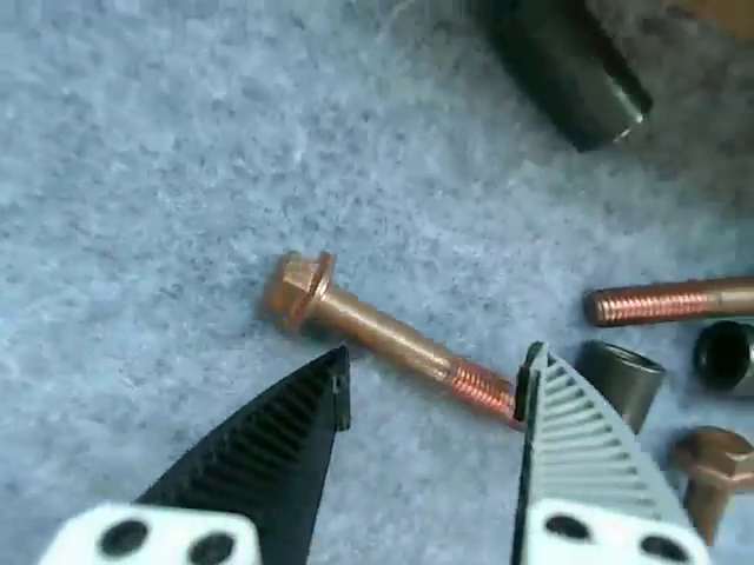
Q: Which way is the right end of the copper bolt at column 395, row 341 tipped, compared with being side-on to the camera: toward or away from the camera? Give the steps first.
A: Ends: right column 525, row 414; left column 272, row 272
Axis, left to right (right, down, forward): (0.84, 0.49, 0.21)
Result: away from the camera
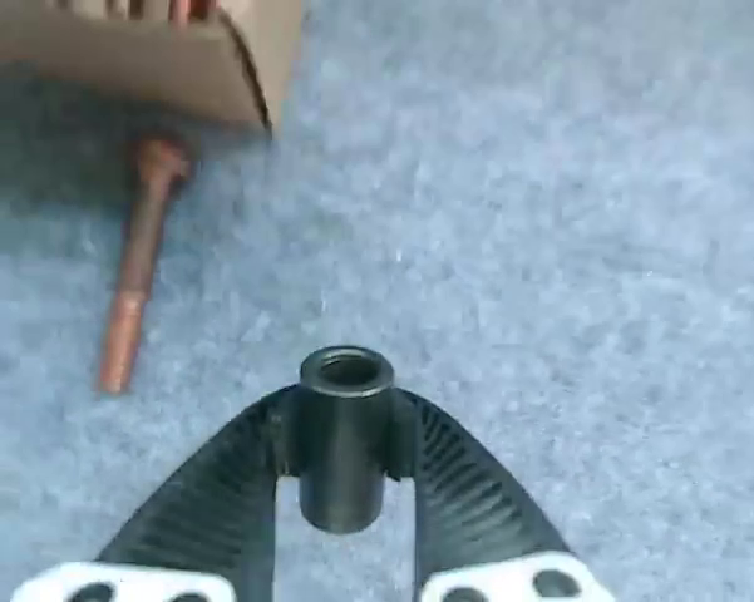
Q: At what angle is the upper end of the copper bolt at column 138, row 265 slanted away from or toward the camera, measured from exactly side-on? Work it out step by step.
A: Ends: upper column 165, row 140; lower column 111, row 393
Axis, lower to upper (right, down, forward): (0.24, -0.97, -0.09)
Result: 7° toward the camera
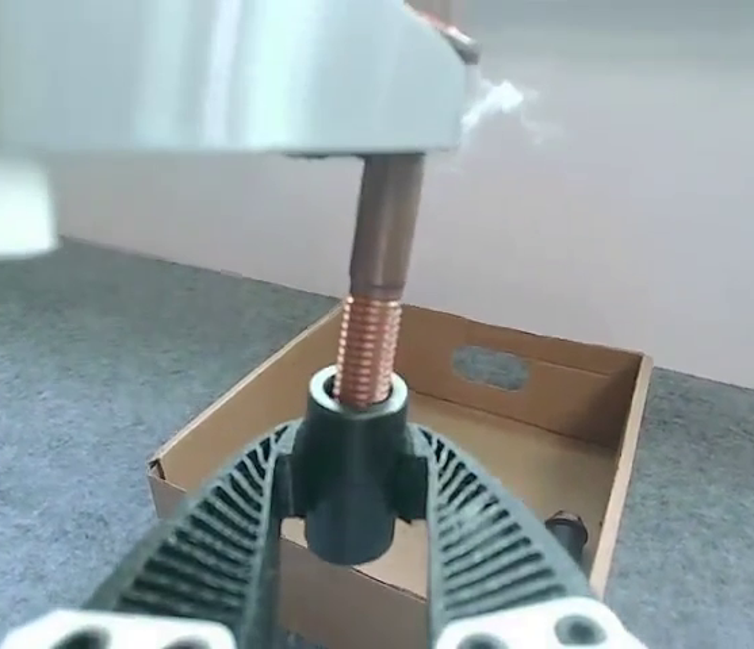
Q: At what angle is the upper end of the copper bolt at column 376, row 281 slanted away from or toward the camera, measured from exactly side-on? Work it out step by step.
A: Ends: upper column 395, row 150; lower column 358, row 409
Axis, lower to upper (right, down, forward): (0.14, -0.93, -0.35)
Result: 17° toward the camera
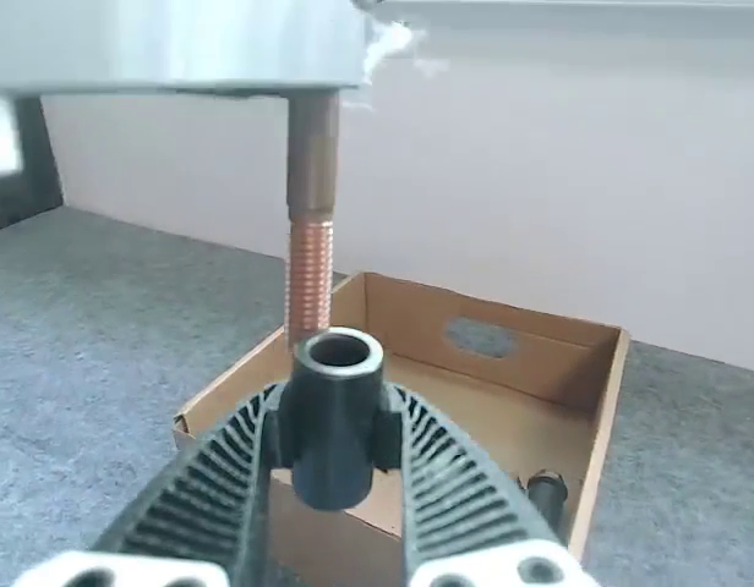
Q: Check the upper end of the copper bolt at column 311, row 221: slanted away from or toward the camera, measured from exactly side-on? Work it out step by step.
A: Ends: upper column 314, row 90; lower column 307, row 345
Axis, lower to upper (right, down, forward): (0.08, -0.90, -0.43)
Result: toward the camera
